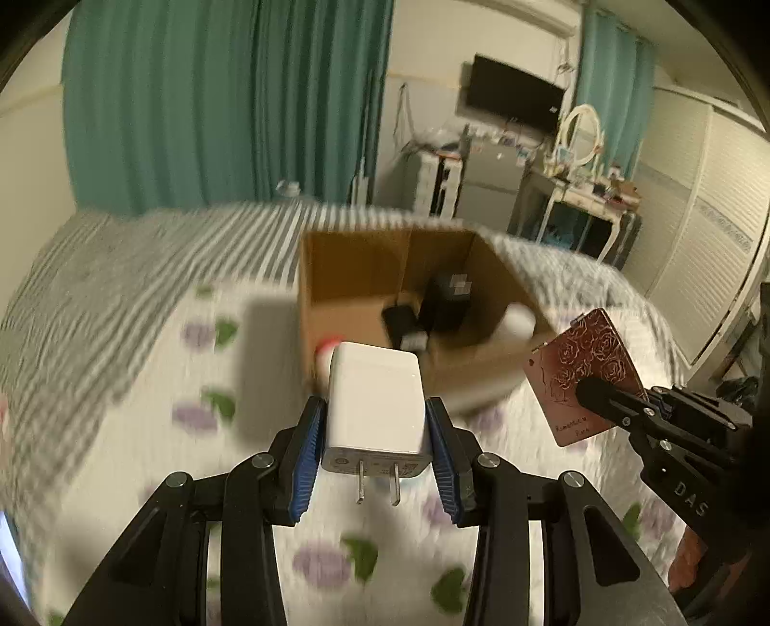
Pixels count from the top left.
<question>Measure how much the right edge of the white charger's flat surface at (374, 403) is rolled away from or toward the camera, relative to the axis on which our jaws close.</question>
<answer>Away by 11 deg</answer>
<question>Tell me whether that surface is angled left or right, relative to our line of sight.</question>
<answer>Right</answer>
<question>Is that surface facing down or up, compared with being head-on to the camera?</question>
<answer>Up</answer>
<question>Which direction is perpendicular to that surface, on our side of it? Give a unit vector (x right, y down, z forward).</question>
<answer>(0.24, -0.76, -0.61)</answer>
